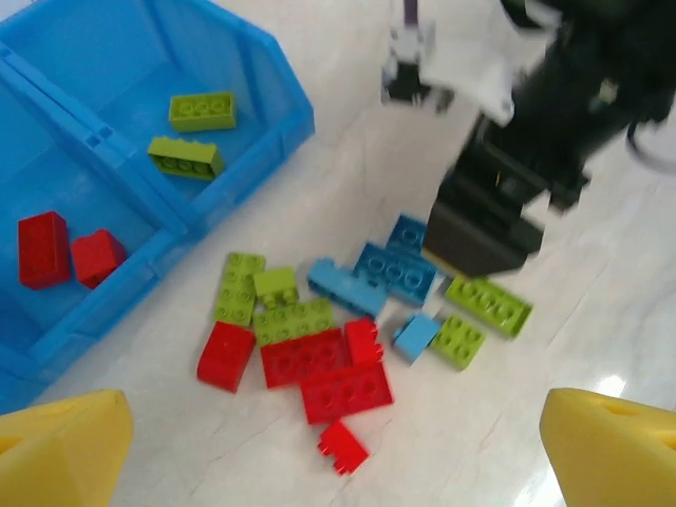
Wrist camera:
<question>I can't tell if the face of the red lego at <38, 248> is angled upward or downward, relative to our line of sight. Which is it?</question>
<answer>Upward.</answer>
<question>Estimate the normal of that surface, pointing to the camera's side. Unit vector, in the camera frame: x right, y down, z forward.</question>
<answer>x=-0.02, y=-0.42, z=-0.91</answer>
